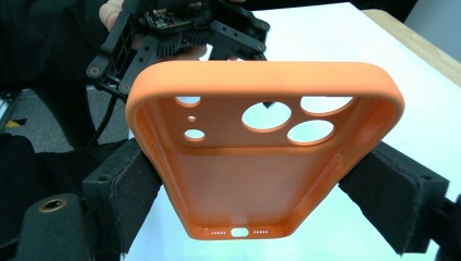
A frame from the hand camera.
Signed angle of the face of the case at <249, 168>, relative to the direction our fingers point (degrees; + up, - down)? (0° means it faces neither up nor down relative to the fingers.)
-32
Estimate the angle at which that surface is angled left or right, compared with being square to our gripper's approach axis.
Right by 1°.
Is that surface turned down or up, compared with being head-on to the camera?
Down.
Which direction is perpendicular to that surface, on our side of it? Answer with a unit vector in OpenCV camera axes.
x=0.01, y=0.77, z=-0.64
